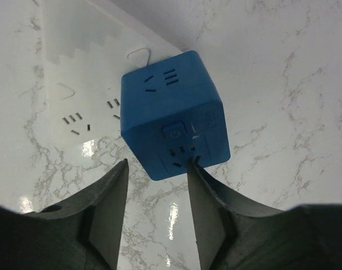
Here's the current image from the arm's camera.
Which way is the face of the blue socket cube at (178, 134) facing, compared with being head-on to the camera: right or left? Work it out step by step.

Normal (right, down, forward): [0.09, 0.61, -0.79]
Result: Right

